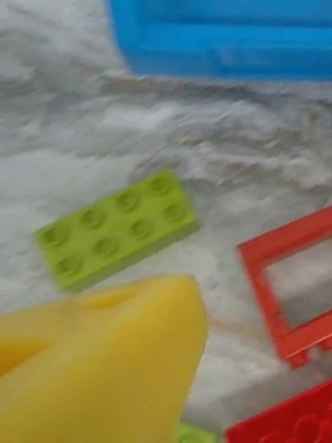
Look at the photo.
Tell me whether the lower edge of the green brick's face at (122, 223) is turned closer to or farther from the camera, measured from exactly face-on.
closer
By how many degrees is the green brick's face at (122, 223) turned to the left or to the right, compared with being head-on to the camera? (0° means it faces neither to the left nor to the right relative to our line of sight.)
15 degrees left
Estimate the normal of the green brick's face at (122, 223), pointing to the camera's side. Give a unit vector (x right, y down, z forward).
[-0.20, -0.24, -0.95]
